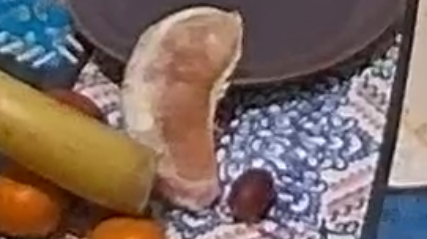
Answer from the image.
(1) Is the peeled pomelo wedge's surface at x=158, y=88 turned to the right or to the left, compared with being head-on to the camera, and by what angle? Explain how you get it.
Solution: Normal (right, down, forward): (0.12, -0.19, -0.97)
Result: 4 degrees to the right.
